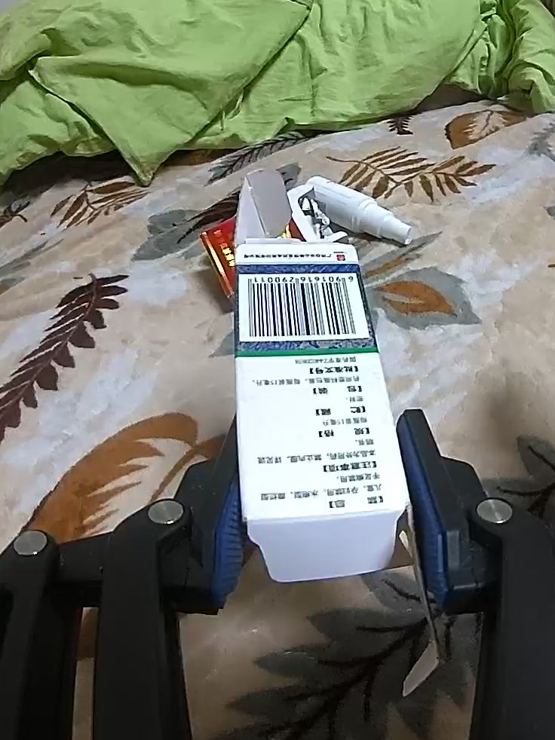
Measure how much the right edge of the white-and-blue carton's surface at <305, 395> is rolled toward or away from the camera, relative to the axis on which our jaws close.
away by 7°
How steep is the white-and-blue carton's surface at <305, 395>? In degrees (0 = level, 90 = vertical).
20°
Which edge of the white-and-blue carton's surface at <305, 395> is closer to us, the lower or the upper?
lower
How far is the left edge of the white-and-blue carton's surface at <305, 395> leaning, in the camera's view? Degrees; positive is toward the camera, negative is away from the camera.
6
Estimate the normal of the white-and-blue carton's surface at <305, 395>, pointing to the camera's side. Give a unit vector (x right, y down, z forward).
[0.04, -0.50, -0.86]
